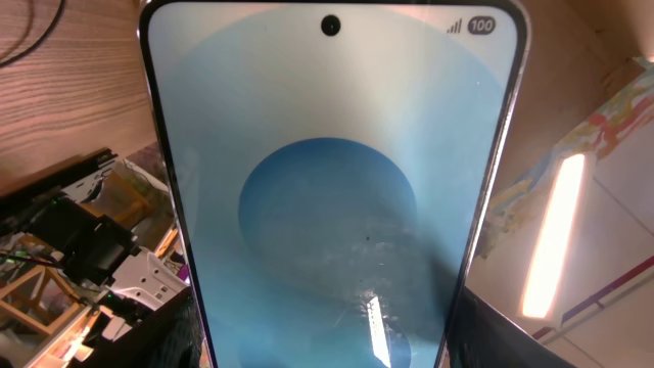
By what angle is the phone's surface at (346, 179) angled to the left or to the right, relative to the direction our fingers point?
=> 2° left
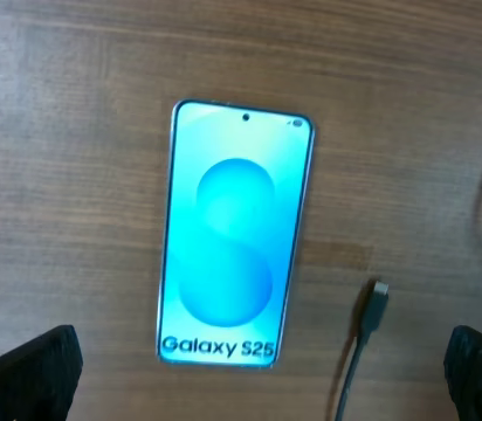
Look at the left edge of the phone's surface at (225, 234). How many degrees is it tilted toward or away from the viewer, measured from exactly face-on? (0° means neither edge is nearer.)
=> 0°
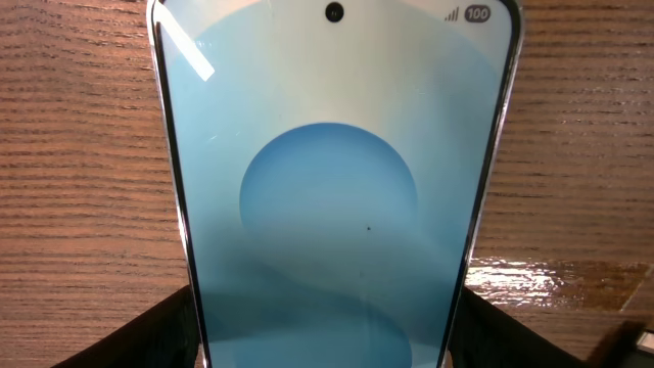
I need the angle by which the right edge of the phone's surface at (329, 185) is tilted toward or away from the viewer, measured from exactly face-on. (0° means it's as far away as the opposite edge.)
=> 2° away
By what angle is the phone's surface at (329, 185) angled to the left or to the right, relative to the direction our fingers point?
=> 2° right
